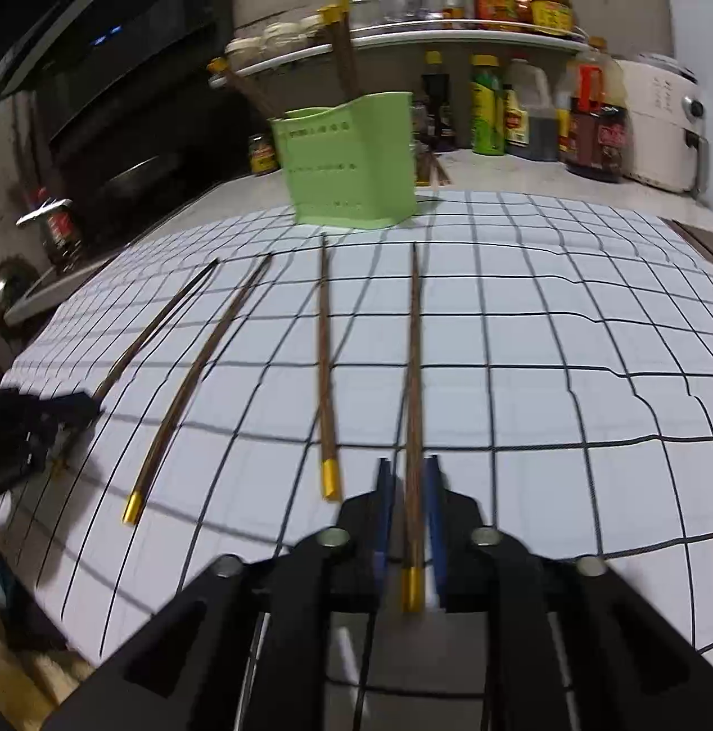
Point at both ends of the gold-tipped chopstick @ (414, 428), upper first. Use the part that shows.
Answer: (415, 244) and (412, 612)
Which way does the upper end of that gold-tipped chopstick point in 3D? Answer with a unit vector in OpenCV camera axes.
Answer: [0.12, -0.69, 0.71]
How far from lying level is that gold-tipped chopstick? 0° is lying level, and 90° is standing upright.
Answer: 0°
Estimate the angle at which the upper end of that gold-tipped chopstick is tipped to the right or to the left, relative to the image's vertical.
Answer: 0°
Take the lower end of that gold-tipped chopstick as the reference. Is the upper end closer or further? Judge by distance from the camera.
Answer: Further
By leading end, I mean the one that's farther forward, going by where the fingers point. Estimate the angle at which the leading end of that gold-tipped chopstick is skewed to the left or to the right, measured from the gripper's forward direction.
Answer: 1° to the right
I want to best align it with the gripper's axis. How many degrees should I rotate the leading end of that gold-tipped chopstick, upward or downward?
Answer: Turn it 32° downward
